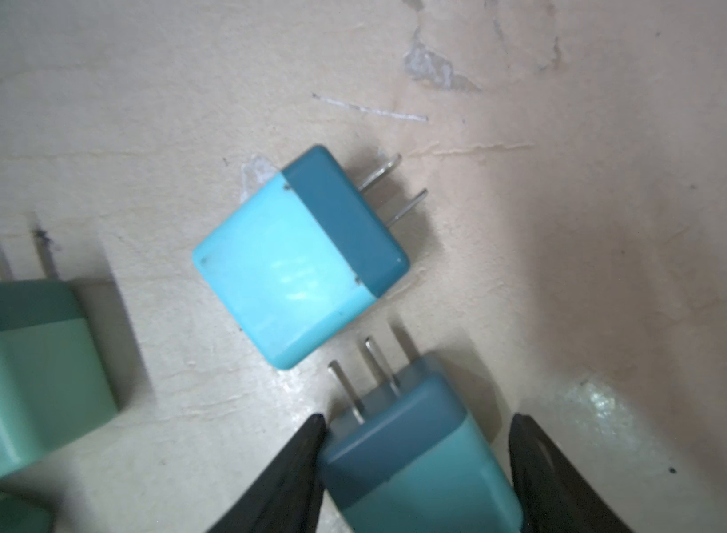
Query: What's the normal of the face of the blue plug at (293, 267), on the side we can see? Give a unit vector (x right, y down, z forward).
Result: [-0.17, -0.03, -0.99]
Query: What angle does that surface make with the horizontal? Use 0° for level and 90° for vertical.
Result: 2°.
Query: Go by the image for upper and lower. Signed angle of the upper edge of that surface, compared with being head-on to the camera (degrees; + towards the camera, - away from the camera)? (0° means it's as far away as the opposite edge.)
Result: -1
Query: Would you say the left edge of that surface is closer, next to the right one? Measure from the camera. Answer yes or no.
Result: No.
